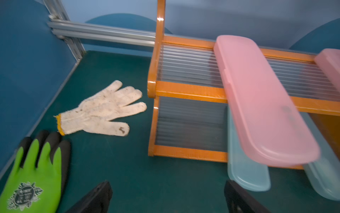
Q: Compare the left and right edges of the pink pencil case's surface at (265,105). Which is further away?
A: Right
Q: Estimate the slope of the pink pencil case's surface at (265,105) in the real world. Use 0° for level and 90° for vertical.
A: 2 deg
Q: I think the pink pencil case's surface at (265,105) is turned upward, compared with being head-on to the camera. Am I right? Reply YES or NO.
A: YES
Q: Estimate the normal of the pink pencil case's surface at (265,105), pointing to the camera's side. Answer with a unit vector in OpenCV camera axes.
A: x=0.08, y=-0.56, z=-0.82
